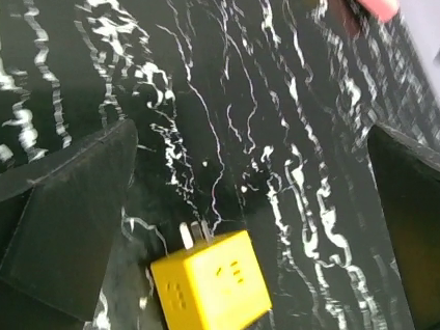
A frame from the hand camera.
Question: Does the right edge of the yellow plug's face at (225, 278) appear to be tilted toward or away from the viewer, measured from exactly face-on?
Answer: Away from the viewer

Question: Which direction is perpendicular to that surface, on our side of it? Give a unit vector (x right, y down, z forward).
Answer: [0.55, -0.24, -0.80]

